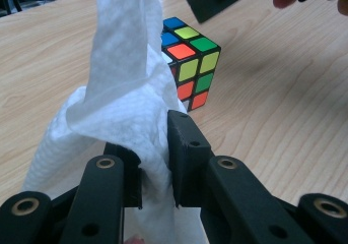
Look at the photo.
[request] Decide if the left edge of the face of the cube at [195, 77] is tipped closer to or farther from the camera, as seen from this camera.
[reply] closer
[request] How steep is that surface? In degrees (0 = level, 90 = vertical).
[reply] 89°
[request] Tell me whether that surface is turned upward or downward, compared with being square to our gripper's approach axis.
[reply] down
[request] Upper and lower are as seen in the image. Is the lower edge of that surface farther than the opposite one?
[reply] yes
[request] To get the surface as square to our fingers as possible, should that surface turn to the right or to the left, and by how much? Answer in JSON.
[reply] {"turn": "left", "degrees": 31}
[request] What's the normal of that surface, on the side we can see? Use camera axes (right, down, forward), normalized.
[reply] (0.56, 0.66, -0.50)
